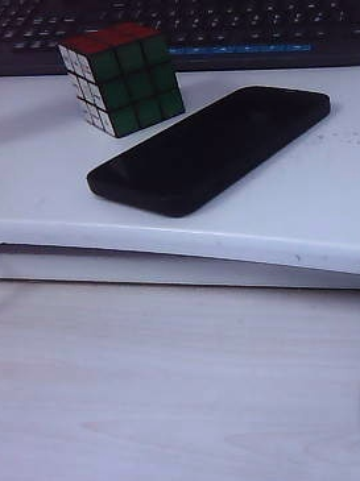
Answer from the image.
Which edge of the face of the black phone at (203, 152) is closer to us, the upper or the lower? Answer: the lower edge
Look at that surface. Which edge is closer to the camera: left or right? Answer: the right edge
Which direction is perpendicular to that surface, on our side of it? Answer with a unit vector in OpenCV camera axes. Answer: x=-0.25, y=-0.82, z=-0.51
